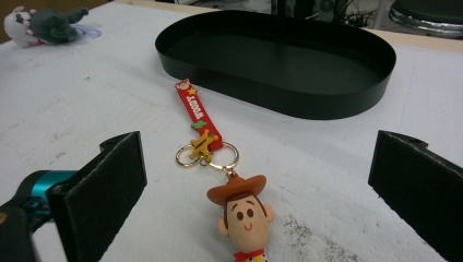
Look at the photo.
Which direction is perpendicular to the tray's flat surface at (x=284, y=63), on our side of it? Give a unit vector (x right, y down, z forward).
x=-0.12, y=-0.69, z=-0.72
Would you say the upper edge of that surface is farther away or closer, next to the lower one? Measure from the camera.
farther away
